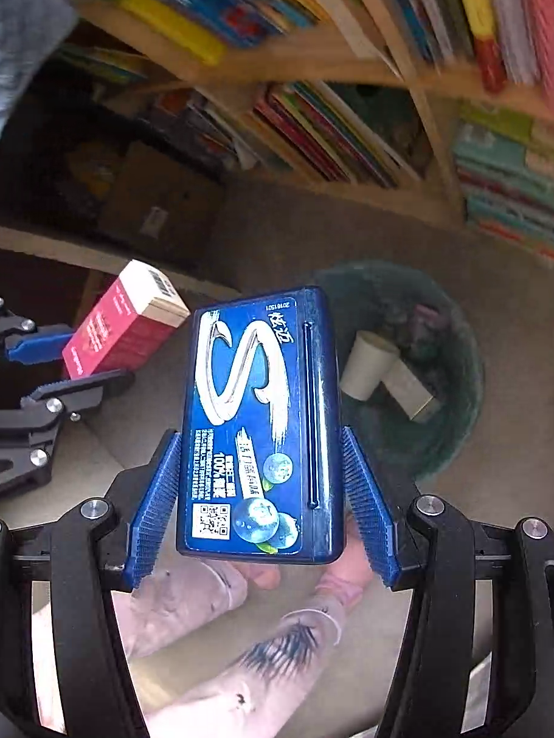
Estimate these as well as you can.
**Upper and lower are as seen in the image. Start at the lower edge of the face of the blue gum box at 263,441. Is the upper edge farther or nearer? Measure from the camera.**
farther

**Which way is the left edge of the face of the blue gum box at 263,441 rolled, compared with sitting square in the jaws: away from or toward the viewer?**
away from the viewer

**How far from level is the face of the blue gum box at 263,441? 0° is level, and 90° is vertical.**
25°

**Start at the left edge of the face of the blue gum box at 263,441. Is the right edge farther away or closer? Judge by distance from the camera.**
closer

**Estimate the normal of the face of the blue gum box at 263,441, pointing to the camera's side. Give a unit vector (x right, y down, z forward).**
[-0.27, -0.40, -0.88]

